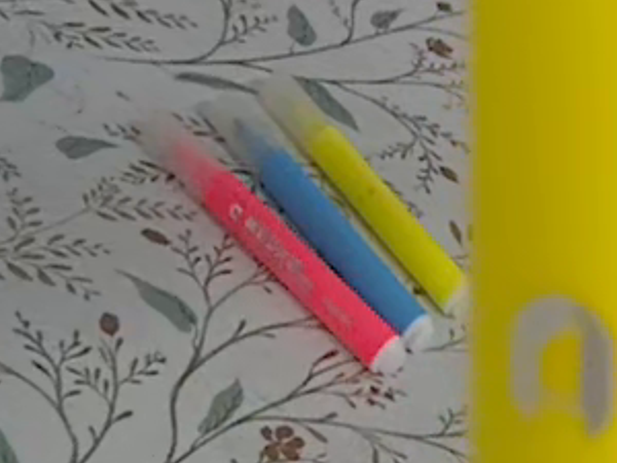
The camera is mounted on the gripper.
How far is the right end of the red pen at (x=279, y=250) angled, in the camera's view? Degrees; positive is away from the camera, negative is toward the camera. -28
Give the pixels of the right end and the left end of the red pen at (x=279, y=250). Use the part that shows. (x=396, y=367) and (x=154, y=127)
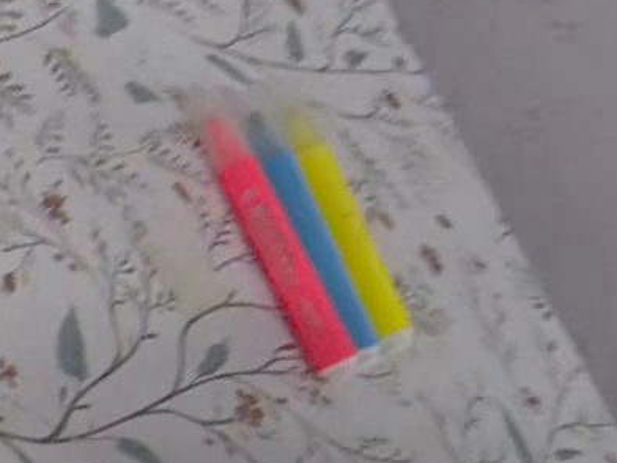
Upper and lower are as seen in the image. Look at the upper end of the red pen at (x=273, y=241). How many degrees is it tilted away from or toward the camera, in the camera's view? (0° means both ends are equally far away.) 16 deg away.
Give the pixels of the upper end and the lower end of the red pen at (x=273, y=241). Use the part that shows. (x=210, y=118) and (x=337, y=366)
